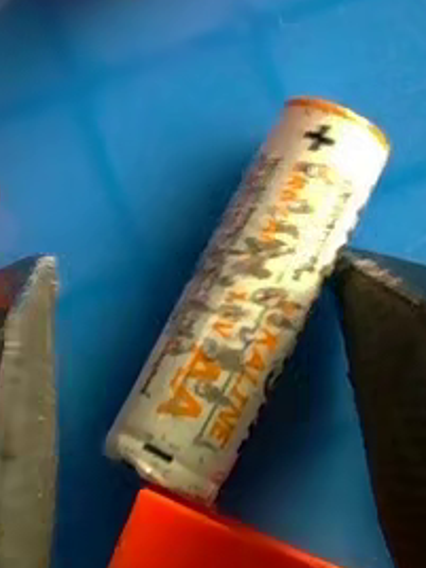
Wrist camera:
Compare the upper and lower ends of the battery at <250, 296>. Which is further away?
The upper end.
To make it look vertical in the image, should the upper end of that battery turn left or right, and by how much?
Turn it left by 26°.
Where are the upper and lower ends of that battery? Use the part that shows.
<342, 106> and <157, 485>
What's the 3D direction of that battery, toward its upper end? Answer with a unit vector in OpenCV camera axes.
[0.44, -0.88, 0.19]
